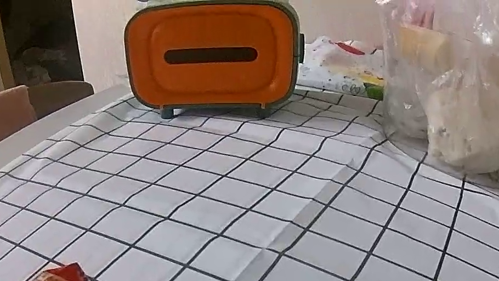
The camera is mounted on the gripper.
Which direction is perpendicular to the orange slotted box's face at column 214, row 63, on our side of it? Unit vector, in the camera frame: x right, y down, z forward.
x=-0.09, y=0.31, z=-0.95
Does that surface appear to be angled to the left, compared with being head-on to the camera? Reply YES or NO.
YES
